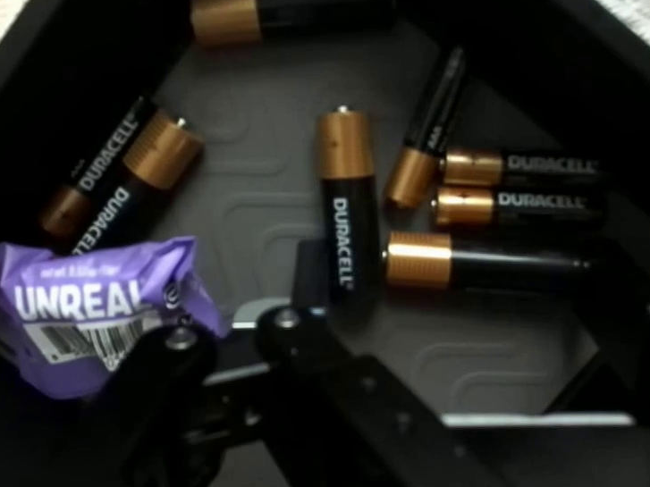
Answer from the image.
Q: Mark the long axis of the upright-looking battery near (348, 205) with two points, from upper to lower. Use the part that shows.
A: (341, 106) and (355, 305)
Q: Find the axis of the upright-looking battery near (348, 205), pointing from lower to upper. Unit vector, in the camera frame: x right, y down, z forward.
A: [-0.07, -0.98, -0.18]
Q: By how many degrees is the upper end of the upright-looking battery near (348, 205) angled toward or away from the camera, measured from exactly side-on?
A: Toward by 7 deg.
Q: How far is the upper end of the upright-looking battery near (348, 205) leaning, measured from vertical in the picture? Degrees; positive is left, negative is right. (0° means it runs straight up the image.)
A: 4
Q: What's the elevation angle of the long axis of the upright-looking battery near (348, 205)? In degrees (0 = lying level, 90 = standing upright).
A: 3 deg.
